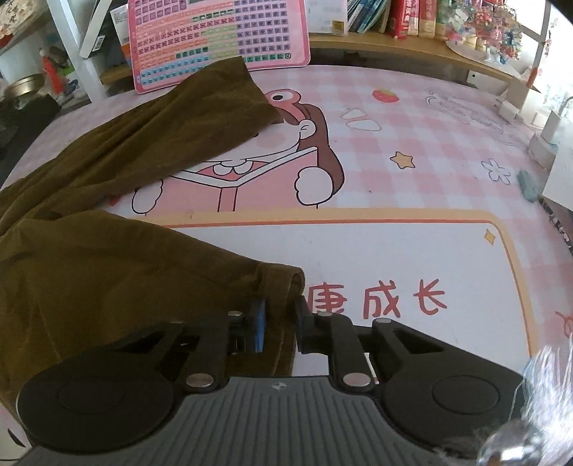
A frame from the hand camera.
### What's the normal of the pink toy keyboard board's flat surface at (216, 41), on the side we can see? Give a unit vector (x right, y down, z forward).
(-0.01, 0.51, -0.86)

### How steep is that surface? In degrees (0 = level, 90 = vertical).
64°.

